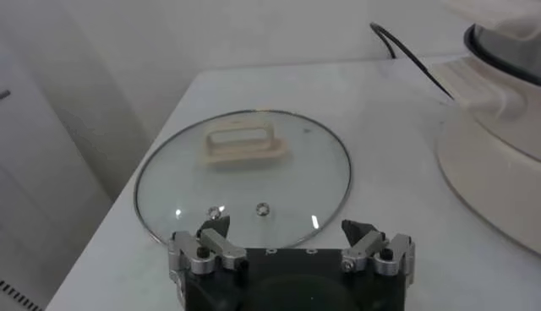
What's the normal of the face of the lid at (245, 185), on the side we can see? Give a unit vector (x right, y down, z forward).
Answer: [-0.07, -0.76, -0.64]
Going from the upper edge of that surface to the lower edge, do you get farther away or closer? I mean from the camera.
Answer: Closer.
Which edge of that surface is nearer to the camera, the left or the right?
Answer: Right.
